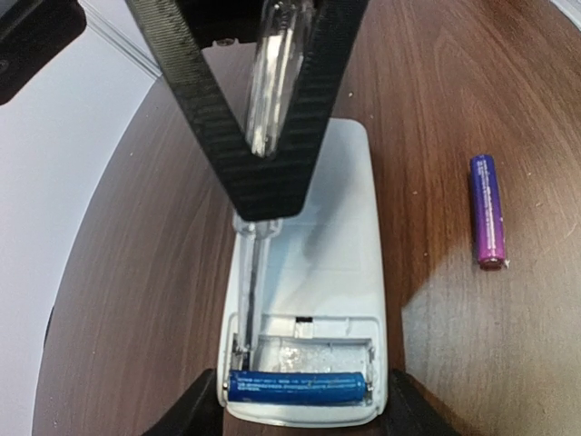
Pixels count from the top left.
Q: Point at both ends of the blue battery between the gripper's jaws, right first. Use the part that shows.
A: (367, 387) and (228, 386)
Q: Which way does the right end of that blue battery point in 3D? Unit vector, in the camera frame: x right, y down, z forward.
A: [1.00, 0.06, 0.06]
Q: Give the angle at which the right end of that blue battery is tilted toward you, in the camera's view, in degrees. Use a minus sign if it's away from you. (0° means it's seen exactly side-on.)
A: -6
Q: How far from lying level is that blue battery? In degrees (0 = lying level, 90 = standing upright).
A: 40 deg.
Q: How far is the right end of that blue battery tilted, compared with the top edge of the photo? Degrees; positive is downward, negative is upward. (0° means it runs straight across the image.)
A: 1
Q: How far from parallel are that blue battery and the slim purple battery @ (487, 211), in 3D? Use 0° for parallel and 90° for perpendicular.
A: 81 deg.
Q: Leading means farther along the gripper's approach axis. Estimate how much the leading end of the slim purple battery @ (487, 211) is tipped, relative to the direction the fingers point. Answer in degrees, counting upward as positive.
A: 42
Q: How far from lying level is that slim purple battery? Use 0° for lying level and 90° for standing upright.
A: 1 deg.
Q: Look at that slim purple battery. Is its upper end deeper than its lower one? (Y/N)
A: Y
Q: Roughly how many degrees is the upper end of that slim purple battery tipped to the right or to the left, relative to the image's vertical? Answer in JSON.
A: {"direction": "left", "degrees": 6}
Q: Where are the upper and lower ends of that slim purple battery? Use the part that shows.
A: (479, 155) and (491, 269)
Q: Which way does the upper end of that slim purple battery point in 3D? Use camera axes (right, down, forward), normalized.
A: [0.19, -0.89, 0.41]
